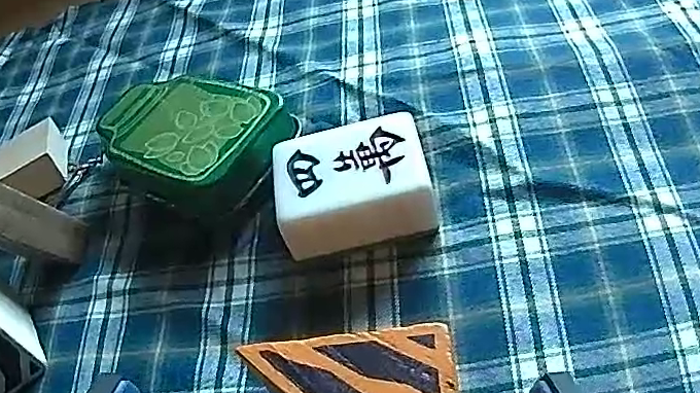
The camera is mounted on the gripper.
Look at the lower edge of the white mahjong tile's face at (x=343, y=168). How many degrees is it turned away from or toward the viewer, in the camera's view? 41° toward
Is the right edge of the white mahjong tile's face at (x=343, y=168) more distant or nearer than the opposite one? nearer
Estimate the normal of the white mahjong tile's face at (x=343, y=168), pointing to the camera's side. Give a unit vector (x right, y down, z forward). (-0.22, -0.61, -0.76)
